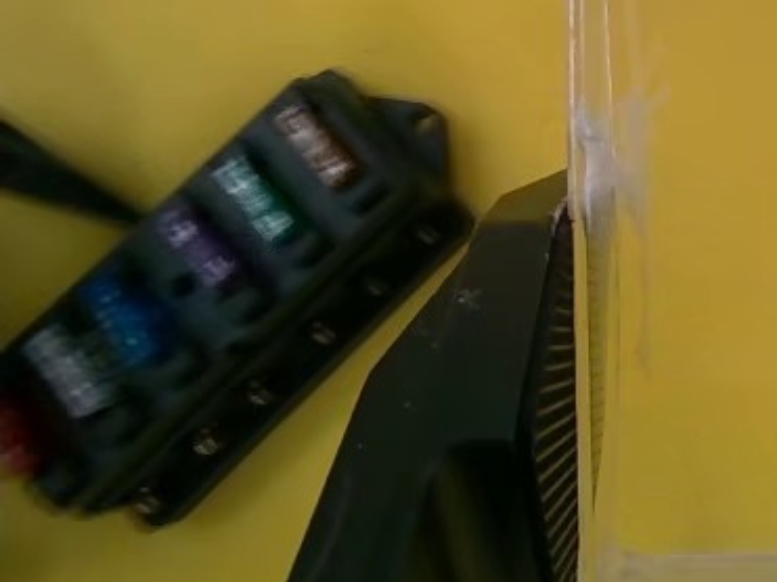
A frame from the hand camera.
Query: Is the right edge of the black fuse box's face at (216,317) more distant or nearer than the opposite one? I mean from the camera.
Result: Nearer
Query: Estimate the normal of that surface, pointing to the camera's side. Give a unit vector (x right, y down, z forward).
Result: (-0.37, -0.01, -0.93)
